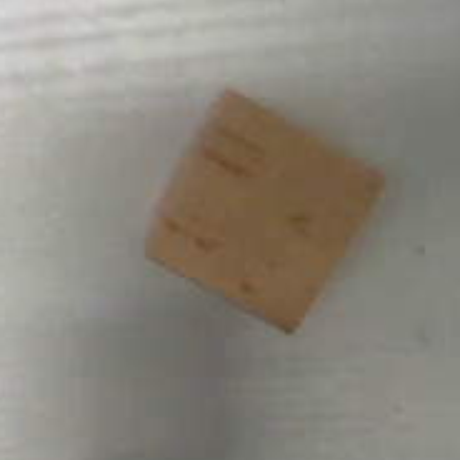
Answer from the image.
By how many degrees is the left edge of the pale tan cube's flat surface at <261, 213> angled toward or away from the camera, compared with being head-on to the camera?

5° toward the camera

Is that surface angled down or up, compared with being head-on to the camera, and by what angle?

6° down

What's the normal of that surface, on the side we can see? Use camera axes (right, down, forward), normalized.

[0.06, 0.12, -0.99]

